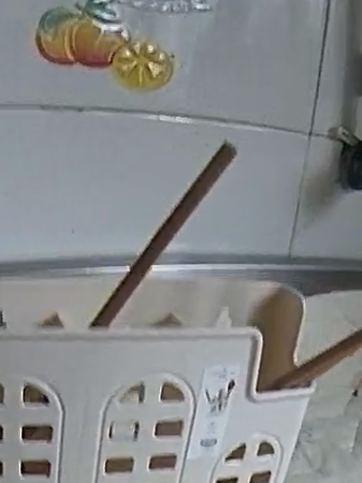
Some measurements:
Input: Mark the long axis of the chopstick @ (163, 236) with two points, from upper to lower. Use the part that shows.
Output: (232, 145) and (96, 330)
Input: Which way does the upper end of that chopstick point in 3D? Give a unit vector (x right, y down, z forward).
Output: x=0.59, y=-0.80, z=-0.12
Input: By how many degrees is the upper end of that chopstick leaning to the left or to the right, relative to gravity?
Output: 28° right
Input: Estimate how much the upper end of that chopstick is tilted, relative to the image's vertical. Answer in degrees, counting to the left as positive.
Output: -36
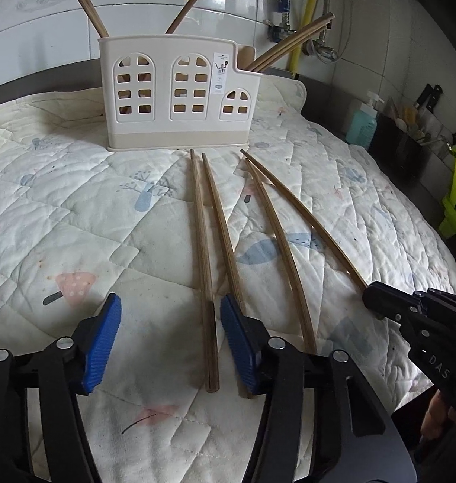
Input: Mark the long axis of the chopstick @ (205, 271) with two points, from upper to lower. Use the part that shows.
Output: (192, 149) and (211, 392)
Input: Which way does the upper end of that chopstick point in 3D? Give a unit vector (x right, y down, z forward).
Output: x=-0.14, y=-0.76, z=0.63
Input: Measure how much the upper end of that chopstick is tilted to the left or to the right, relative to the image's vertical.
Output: 5° left
